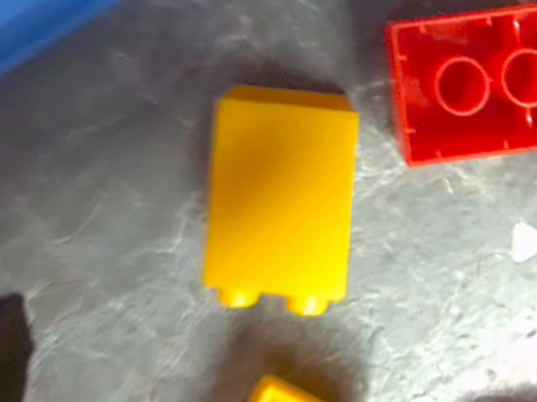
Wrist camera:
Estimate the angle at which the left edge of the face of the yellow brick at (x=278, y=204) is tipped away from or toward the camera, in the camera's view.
away by 3°
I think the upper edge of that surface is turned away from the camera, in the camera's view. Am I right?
no
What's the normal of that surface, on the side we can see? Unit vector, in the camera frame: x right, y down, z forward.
x=-0.07, y=0.23, z=-0.97
